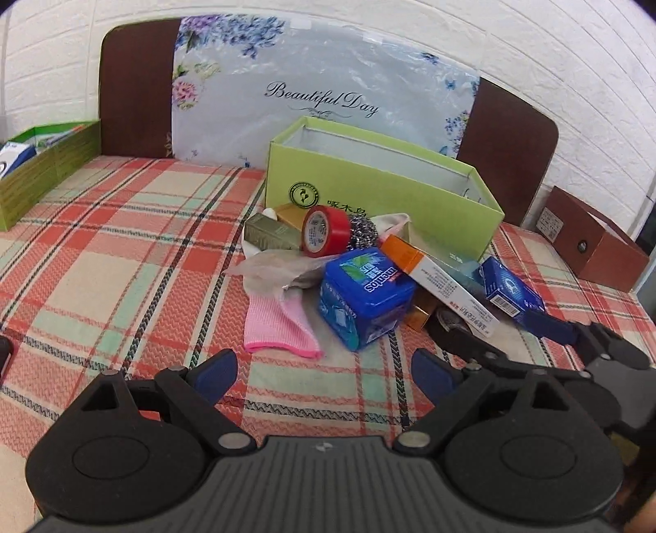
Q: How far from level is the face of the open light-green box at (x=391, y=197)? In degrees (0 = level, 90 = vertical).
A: 89 deg
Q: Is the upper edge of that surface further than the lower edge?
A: No
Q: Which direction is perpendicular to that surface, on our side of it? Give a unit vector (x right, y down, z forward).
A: x=-0.17, y=0.62, z=-0.76
